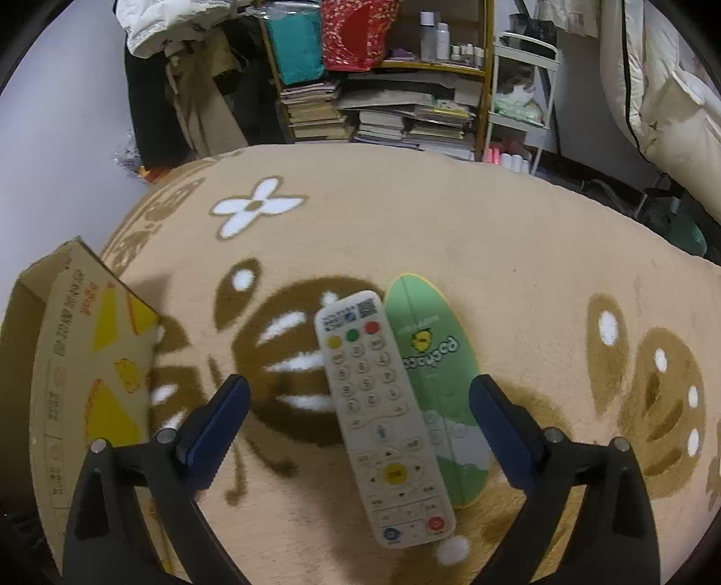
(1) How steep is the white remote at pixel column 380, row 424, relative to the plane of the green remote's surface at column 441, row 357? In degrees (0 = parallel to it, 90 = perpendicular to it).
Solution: 3 degrees
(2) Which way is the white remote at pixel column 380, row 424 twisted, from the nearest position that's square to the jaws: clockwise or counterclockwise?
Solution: counterclockwise
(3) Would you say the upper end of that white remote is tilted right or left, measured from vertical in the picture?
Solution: left
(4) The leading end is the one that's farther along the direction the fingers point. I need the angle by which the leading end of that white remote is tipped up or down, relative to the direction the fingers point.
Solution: 45 degrees up
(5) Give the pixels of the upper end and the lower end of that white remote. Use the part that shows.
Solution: column 342, row 297 and column 419, row 547
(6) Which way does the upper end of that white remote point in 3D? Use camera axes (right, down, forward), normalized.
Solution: x=-0.27, y=-0.82, z=0.51
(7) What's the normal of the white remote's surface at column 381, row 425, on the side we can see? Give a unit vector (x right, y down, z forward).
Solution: x=-0.33, y=-0.42, z=-0.85
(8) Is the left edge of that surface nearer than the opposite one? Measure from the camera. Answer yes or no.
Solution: no
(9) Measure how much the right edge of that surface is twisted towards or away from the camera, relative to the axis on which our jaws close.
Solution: 19 degrees towards
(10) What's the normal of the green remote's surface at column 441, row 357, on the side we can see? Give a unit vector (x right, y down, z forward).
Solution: x=-0.38, y=-0.45, z=-0.81
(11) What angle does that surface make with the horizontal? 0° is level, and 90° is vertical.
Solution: 18 degrees
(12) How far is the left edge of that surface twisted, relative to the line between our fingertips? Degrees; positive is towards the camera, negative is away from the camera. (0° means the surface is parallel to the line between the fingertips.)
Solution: -22
